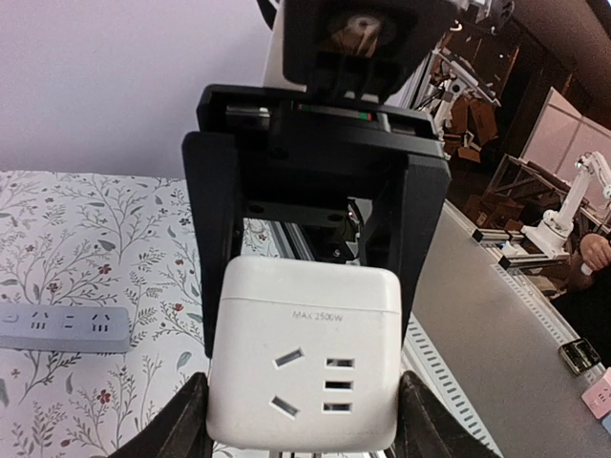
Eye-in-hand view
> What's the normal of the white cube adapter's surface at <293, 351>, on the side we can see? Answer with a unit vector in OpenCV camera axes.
[0.11, -0.39, -0.92]
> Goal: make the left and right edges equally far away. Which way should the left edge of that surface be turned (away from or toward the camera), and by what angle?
Turn it away from the camera by 4°.
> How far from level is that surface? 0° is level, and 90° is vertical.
34°.
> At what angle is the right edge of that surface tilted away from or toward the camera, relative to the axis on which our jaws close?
Away by 6°.
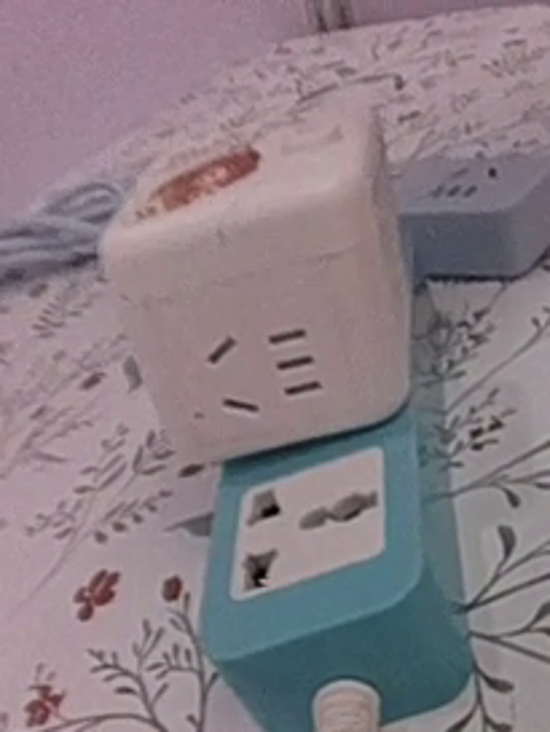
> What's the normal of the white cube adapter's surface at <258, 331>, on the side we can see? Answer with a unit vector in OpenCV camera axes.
[-0.09, 0.53, -0.84]
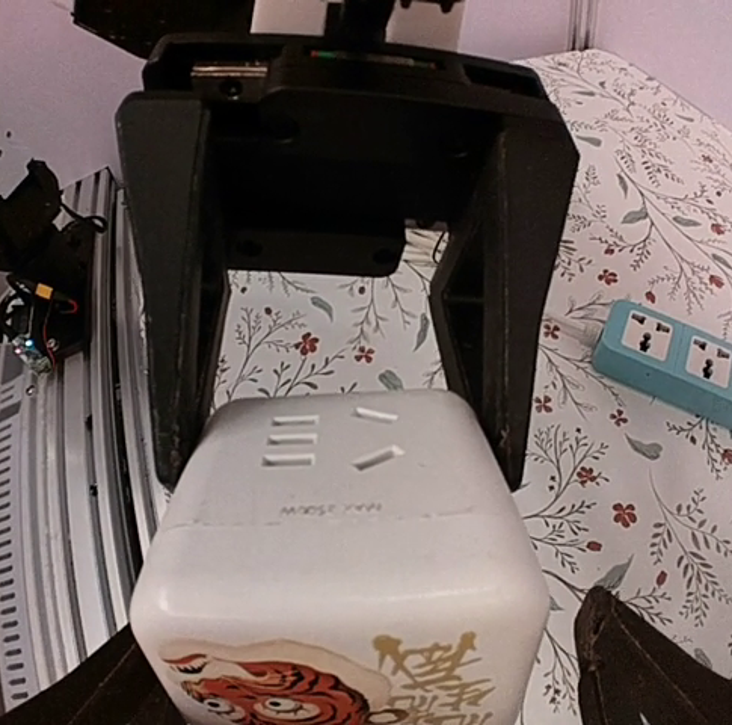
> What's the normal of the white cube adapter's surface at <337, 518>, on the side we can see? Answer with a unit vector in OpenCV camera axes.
[-0.03, -0.90, -0.43]
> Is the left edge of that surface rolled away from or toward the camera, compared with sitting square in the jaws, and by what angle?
0°.
